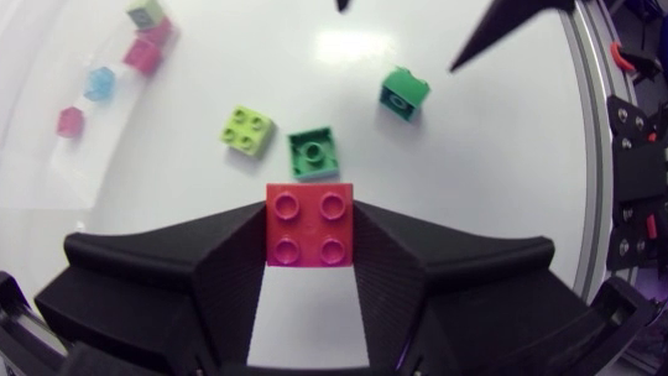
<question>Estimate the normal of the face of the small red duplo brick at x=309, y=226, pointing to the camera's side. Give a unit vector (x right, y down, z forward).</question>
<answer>[0.06, 0.02, -1.00]</answer>
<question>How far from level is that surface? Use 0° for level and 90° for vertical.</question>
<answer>10 degrees</answer>
